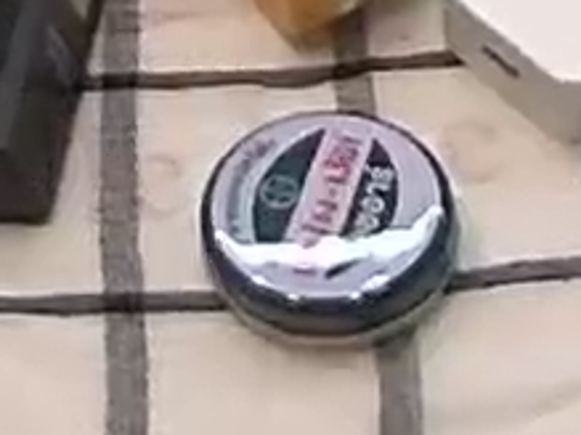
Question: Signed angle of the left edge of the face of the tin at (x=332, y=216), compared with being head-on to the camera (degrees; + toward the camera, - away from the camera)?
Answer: -5

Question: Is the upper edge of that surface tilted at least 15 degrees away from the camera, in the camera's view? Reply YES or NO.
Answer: YES

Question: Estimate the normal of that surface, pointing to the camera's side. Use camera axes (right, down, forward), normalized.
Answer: (-0.09, -0.53, -0.84)

